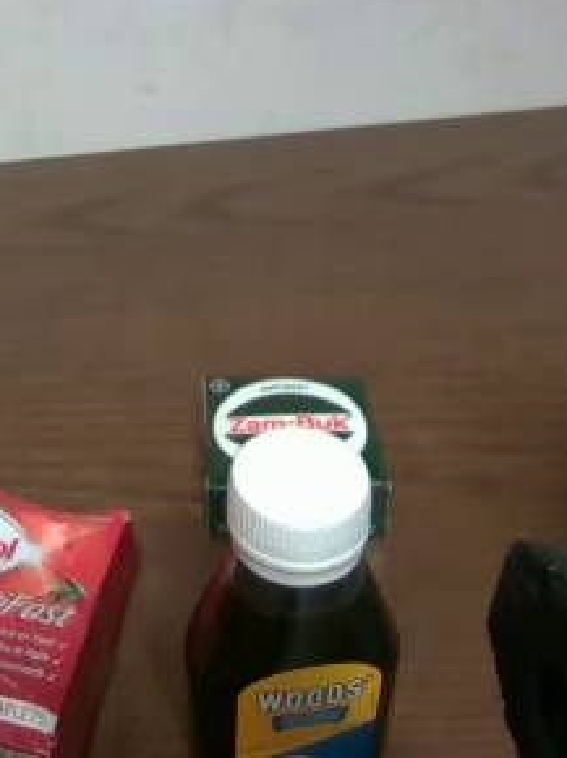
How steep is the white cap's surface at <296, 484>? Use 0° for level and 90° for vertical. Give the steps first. Normal (right, down, forward): [0.05, -0.74, -0.67]
Up: [0.02, -0.78, -0.63]
Result: 3°
